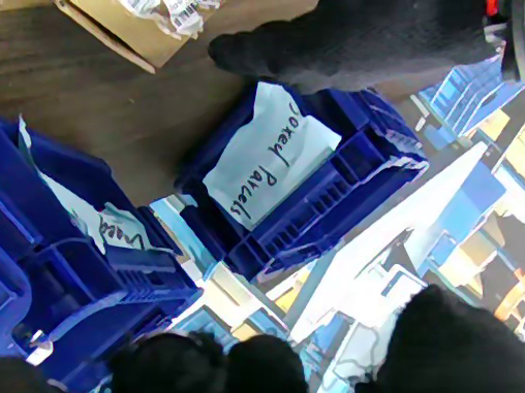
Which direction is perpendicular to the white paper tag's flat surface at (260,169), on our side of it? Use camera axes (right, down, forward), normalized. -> (-0.35, 0.21, -0.91)
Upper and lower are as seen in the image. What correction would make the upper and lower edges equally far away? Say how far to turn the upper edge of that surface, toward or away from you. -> Turn it 10 degrees away from me
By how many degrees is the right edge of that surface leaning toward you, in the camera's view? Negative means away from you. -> 21
